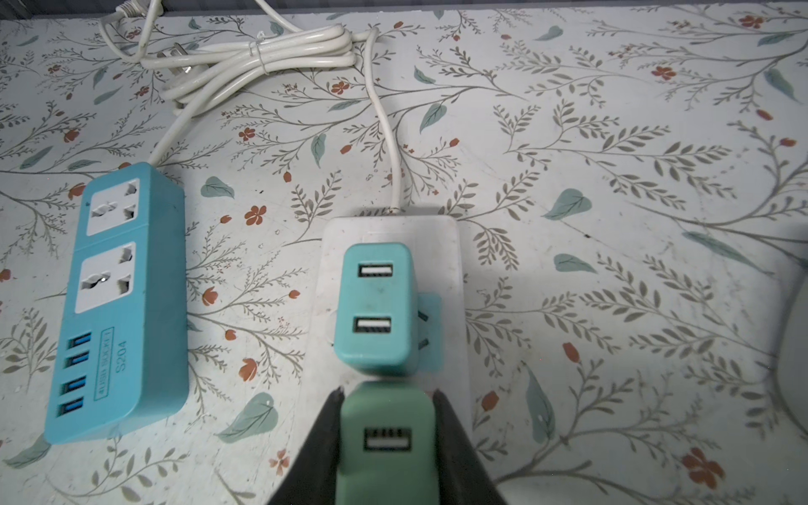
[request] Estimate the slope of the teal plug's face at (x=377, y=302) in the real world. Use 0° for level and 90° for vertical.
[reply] 0 deg.
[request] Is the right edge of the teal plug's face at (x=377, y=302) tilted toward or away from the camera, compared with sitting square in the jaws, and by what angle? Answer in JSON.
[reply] {"direction": "toward", "degrees": 7}
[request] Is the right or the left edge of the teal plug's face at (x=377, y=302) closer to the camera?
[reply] Right.
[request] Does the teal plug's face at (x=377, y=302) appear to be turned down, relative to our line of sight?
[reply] No.
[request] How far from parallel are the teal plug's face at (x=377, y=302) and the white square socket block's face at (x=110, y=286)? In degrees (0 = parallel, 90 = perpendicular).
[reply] 0 deg.
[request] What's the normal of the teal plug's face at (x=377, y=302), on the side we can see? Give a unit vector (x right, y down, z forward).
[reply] [-0.07, -0.40, -0.91]
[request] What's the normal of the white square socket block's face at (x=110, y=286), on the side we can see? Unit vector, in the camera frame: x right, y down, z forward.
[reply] [-0.07, -0.40, -0.91]
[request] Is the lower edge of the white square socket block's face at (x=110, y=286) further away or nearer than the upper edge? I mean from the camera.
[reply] Nearer.
